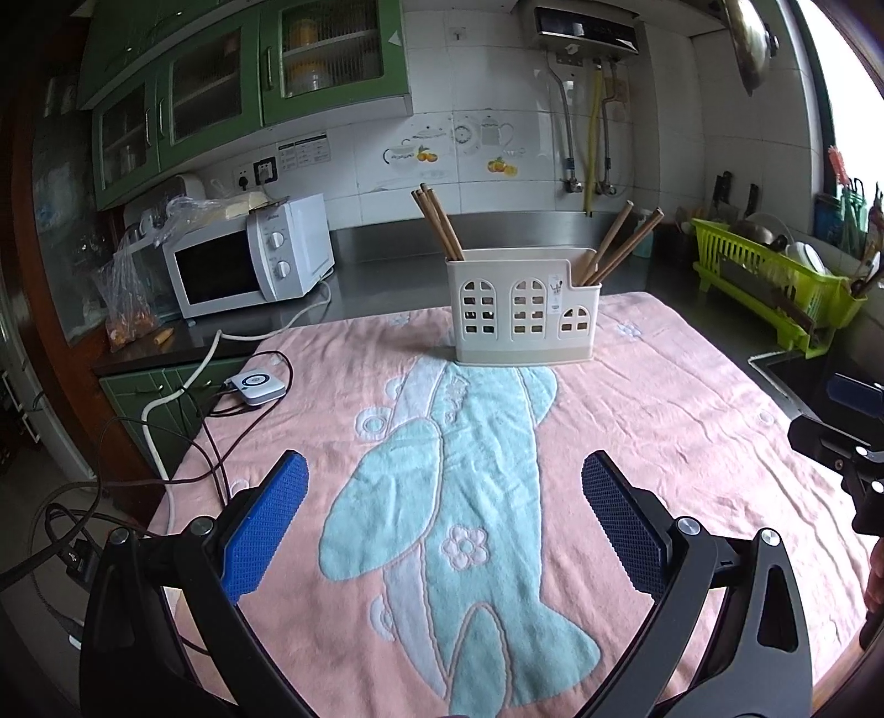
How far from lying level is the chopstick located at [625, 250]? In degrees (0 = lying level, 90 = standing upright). 53 deg.
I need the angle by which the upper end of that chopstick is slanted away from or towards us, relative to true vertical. Towards us by 8 deg.
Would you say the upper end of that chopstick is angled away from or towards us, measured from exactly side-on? Towards us.
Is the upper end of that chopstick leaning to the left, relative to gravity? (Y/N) N
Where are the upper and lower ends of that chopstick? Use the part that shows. [662, 211] and [588, 288]
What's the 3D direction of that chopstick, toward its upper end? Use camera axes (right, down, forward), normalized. [0.39, -0.51, -0.77]
